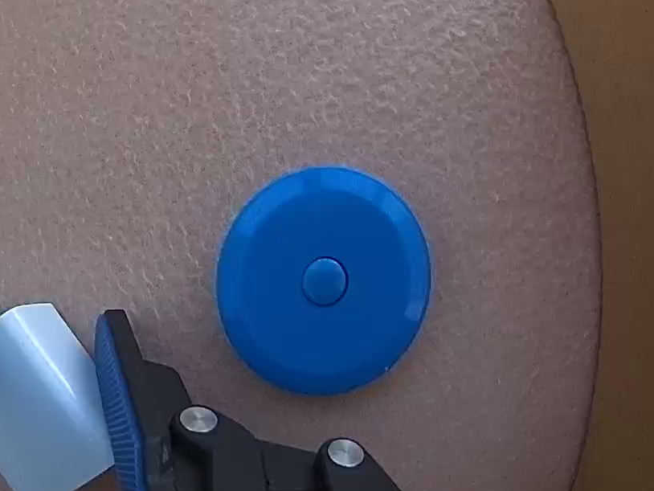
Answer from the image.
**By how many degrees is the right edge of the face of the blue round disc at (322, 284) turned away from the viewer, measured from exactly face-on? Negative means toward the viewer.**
1

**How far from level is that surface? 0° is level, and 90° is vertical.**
1 degree

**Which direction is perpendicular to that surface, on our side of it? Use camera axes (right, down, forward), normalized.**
(0.02, -0.04, -1.00)

